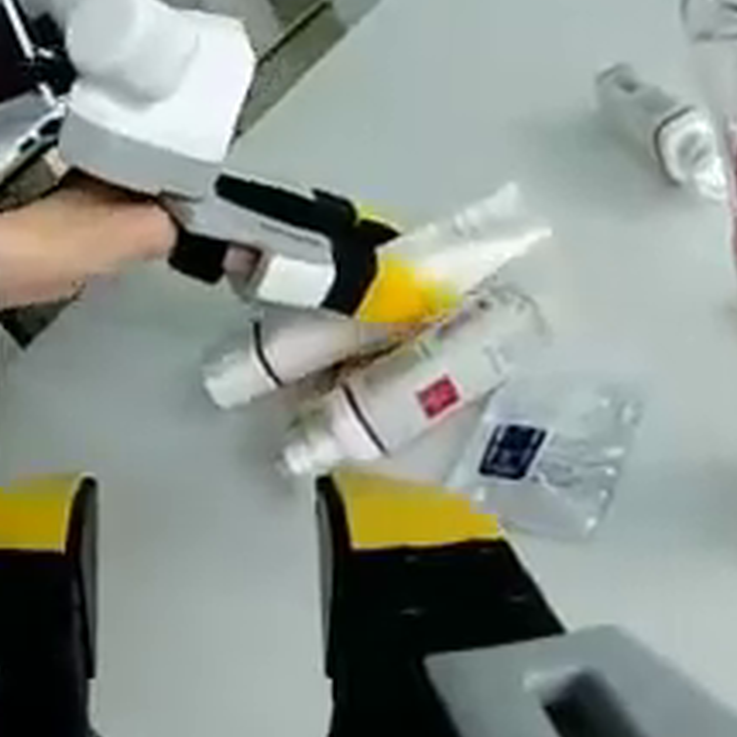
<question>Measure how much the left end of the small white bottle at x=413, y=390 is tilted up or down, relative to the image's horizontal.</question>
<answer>Down by 31 deg</answer>
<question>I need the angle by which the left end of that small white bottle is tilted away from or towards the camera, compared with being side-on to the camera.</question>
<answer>Away by 4 deg</answer>
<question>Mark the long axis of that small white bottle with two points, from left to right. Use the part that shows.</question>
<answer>x=282, y=463 and x=540, y=311</answer>
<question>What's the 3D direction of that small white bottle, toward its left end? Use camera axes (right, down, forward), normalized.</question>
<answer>x=-0.86, y=0.50, z=0.10</answer>
